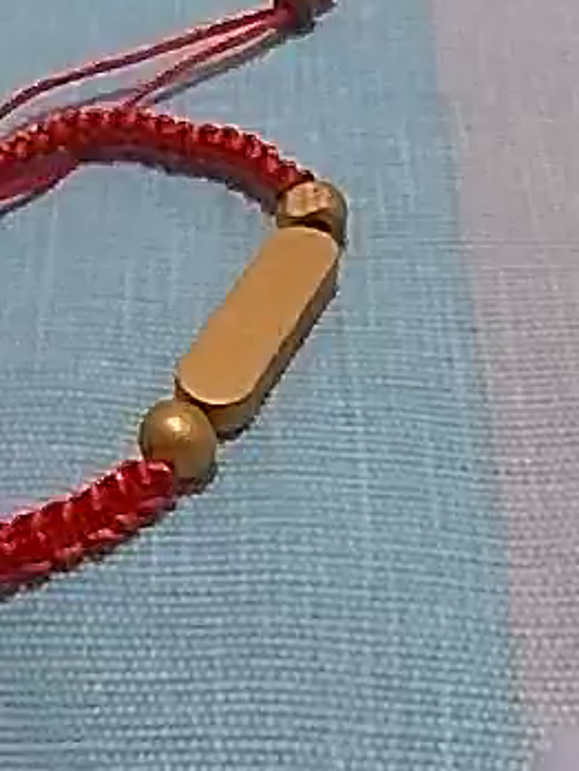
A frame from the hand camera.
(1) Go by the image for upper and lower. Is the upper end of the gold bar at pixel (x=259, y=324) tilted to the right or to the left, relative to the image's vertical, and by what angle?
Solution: 34 degrees to the right
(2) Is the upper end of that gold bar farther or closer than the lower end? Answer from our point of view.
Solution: Farther
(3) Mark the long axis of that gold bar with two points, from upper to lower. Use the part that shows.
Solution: (x=323, y=229) and (x=197, y=419)
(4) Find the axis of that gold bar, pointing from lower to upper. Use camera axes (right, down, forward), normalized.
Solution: (0.41, -0.67, 0.62)
